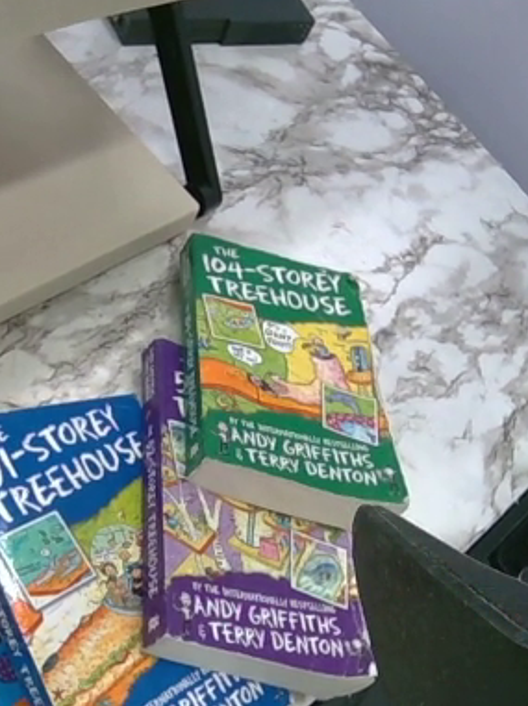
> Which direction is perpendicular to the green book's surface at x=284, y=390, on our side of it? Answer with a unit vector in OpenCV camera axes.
[0.48, -0.64, -0.60]
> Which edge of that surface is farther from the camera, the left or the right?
the right edge
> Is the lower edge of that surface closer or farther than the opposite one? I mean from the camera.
closer
